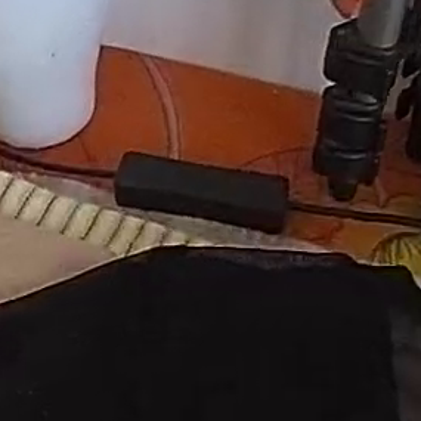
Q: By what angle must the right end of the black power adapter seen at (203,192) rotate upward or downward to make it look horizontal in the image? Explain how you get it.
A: Ends: right (293,207); left (114,177)
Result: turn it 10 degrees upward
